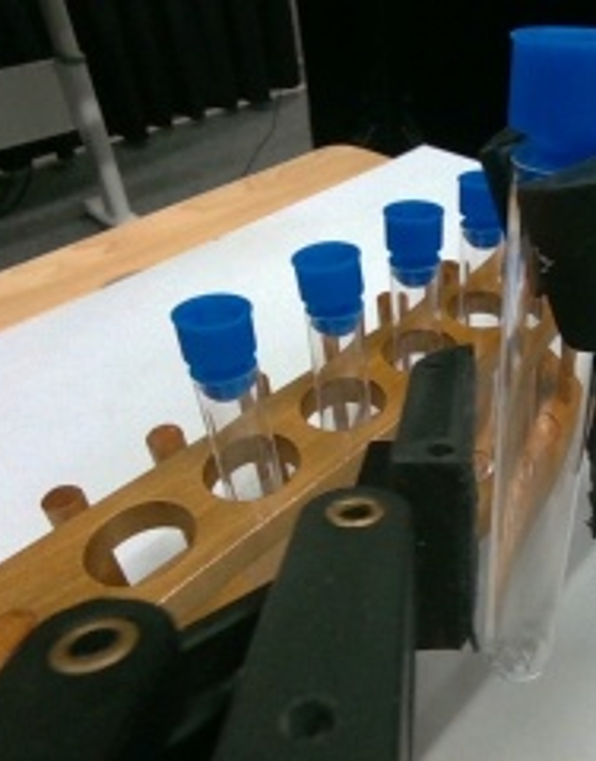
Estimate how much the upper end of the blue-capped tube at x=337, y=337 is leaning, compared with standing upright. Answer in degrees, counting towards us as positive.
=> -3
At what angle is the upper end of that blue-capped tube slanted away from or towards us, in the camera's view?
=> 33 degrees towards
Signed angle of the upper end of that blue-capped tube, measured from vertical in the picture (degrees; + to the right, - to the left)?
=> -5
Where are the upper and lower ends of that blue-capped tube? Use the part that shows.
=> x=328, y=242 and x=345, y=430
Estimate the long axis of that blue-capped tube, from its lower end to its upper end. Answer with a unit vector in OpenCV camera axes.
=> (-0.11, -0.81, -0.58)
